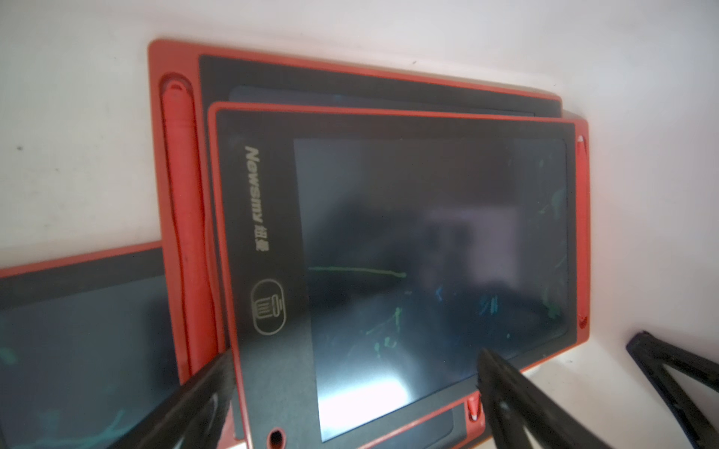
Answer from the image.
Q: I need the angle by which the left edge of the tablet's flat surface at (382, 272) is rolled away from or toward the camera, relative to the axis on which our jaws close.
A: toward the camera by 22 deg
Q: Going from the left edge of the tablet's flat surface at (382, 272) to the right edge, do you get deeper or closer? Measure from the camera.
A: deeper
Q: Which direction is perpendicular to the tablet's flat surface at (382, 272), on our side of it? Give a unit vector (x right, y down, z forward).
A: [0.38, 0.07, -0.92]
